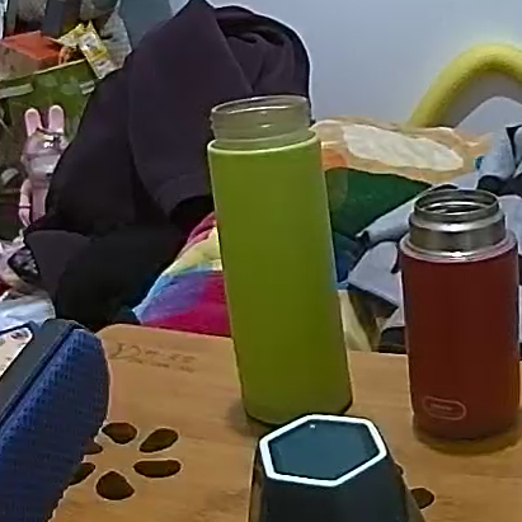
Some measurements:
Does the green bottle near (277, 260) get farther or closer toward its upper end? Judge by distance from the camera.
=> closer
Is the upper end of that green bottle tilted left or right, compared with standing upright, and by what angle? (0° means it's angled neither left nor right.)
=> 2 degrees right
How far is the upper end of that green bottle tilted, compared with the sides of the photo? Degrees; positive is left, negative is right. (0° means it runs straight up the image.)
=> 5
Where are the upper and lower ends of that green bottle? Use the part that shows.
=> (264, 96) and (294, 422)
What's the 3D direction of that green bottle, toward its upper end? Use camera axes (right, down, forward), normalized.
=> x=-0.09, y=-0.94, z=-0.33
